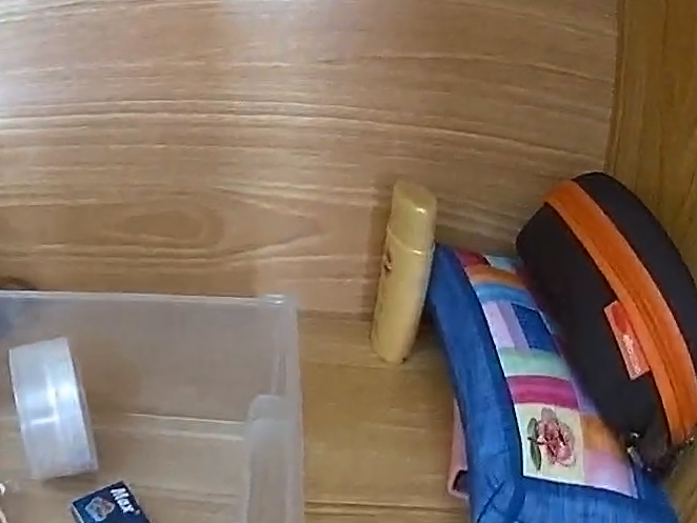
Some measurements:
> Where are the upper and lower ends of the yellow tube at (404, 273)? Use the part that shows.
(415, 183) and (387, 363)
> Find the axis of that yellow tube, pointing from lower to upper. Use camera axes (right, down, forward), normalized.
[0.12, -0.88, -0.46]
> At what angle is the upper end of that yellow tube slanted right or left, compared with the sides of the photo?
Right by 9°.
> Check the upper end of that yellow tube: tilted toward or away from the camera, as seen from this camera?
Toward.
